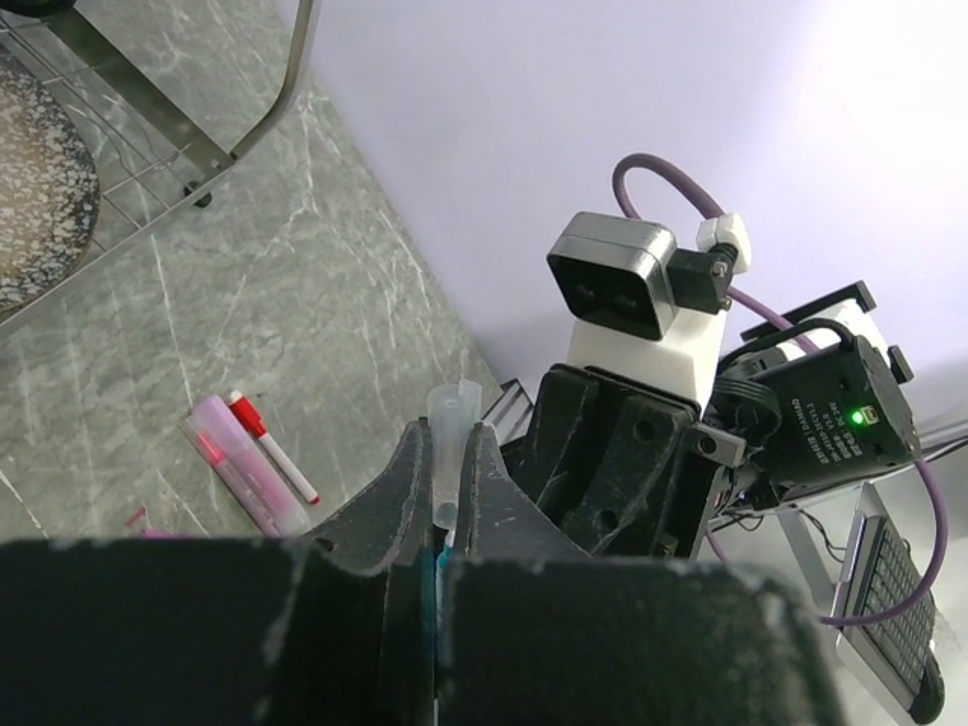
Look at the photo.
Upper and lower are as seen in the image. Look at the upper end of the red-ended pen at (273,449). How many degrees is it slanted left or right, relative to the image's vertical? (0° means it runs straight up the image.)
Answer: left by 38°
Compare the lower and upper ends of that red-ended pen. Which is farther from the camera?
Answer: the lower end
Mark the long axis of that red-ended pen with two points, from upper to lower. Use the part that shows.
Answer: (229,393) and (317,503)
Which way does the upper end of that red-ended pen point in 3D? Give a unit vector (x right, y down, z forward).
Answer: [-0.49, -0.81, -0.32]
